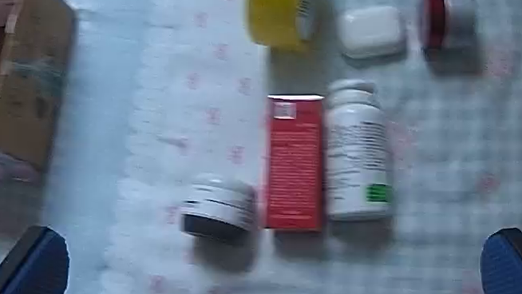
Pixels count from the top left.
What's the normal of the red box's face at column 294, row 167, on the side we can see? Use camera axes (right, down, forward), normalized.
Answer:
(-0.17, -0.21, -0.96)
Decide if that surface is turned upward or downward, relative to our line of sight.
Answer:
Up.
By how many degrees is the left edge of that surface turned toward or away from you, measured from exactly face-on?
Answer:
6 deg away.
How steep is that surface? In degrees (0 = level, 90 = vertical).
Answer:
3 deg.
